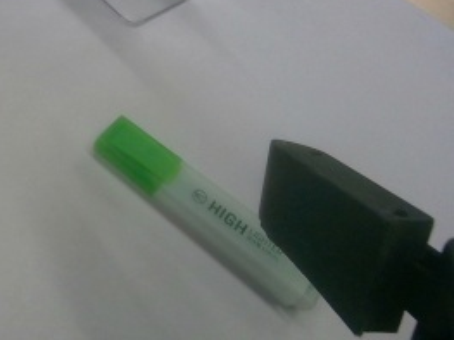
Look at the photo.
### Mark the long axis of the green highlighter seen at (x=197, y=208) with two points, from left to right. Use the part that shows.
(x=104, y=130) and (x=313, y=305)

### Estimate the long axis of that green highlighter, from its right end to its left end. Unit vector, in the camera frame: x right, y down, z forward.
(-0.77, -0.63, -0.02)

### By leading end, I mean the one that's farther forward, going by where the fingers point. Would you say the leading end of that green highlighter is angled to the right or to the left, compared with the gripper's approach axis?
Left.

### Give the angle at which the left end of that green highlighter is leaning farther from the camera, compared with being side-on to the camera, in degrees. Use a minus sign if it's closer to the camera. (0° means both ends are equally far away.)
-2

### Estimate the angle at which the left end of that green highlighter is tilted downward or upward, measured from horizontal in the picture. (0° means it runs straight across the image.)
40° up.

